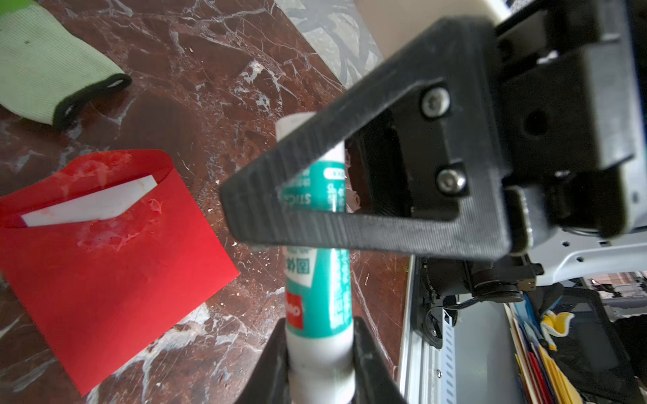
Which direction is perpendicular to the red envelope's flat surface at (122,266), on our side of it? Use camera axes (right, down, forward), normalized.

[0.64, -0.34, -0.69]

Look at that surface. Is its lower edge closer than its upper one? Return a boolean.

true

